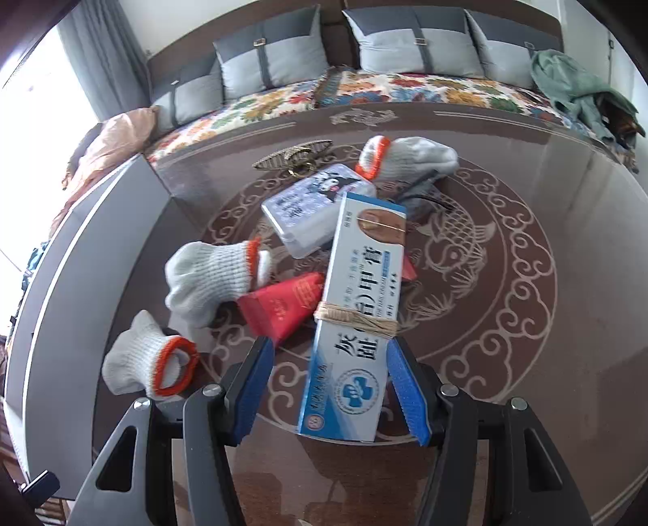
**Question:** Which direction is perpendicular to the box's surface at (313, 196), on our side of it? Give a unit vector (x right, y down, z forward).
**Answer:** x=-0.21, y=-0.57, z=-0.79

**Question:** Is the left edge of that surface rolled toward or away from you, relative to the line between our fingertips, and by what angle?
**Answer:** 12 degrees away

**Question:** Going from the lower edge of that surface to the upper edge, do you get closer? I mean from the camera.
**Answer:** no

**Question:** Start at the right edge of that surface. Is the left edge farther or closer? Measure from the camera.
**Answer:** farther

